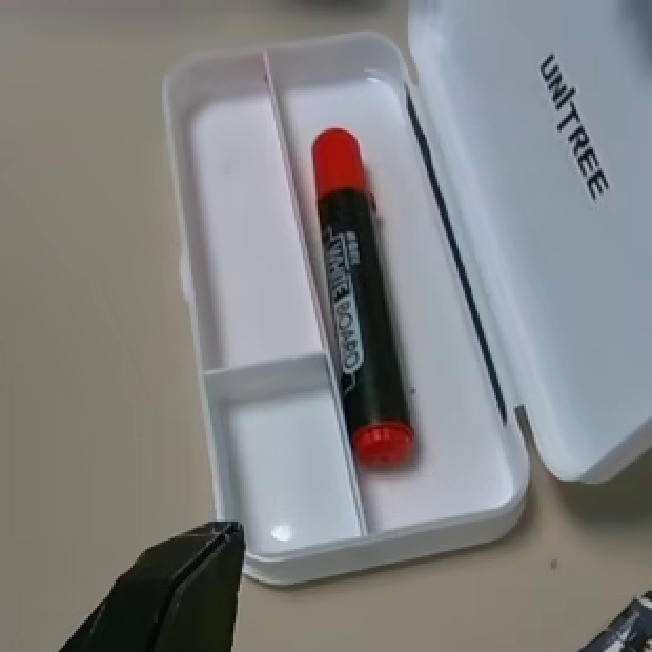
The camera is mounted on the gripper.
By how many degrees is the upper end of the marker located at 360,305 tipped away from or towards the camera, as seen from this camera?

38 deg away

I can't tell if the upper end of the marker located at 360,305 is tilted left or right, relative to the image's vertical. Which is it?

Left

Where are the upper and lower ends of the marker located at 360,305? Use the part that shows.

333,129 and 385,467

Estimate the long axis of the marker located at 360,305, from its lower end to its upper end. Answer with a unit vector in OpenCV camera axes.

x=-0.10, y=-0.80, z=0.59

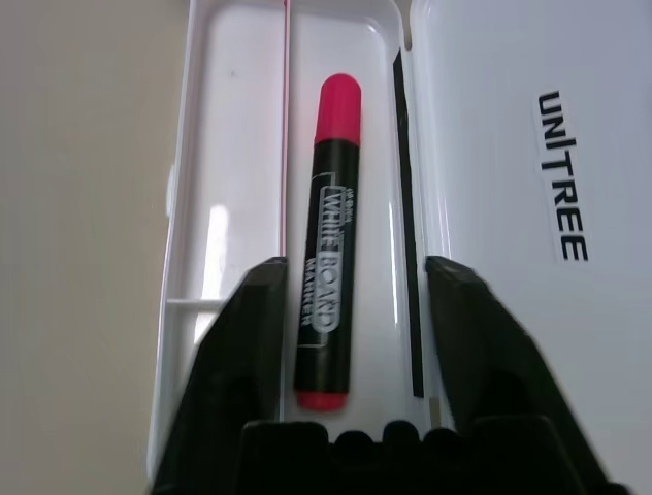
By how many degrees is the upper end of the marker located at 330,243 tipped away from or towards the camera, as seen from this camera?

19 deg away

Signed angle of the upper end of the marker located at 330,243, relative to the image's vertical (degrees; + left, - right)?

-3

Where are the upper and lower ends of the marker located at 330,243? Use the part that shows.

340,74 and 321,410

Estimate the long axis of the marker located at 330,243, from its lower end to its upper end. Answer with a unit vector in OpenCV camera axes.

x=0.05, y=-0.96, z=0.27

